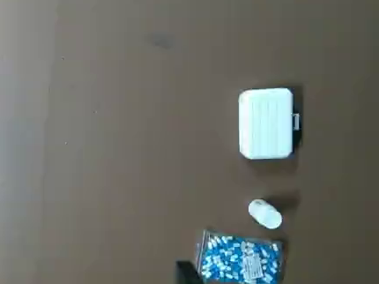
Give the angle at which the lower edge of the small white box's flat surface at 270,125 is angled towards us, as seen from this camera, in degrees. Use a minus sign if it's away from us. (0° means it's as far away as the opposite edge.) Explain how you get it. Normal (right, down, forward): (0.13, 0.10, -0.99)
Result: -3
